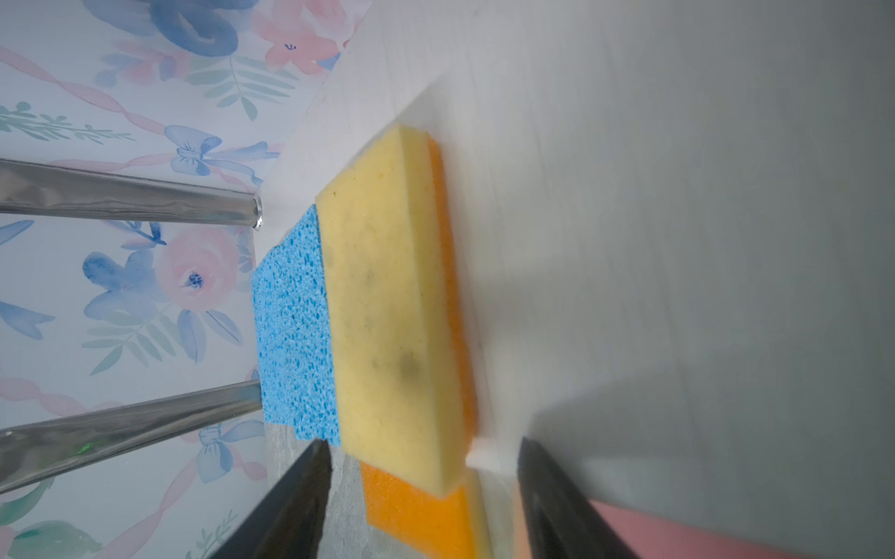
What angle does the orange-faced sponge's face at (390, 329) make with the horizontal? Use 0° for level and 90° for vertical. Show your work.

Normal (right, down, forward): (-0.67, 0.04, -0.74)
Up: (-0.69, 0.03, -0.73)
Result: 1°

